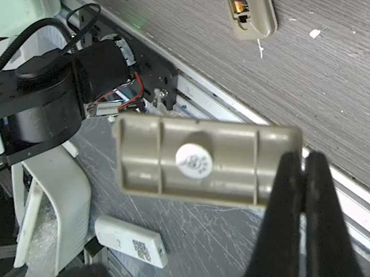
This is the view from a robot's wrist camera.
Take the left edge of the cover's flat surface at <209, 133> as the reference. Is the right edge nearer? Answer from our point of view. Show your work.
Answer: Normal (right, down, forward): x=-0.38, y=0.45, z=-0.80
Result: Yep
